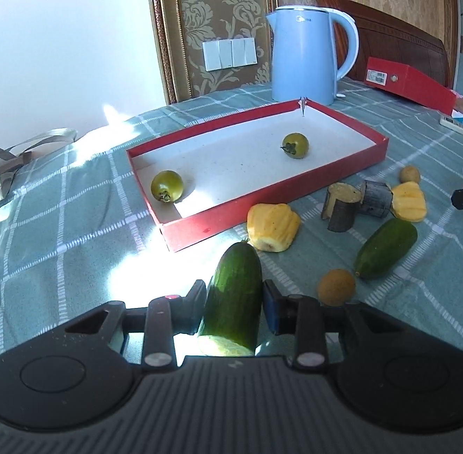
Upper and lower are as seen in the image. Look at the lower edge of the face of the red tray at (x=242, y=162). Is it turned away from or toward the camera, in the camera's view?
toward the camera
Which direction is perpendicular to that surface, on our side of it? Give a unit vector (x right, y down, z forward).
(-0.08, -0.70, -0.71)
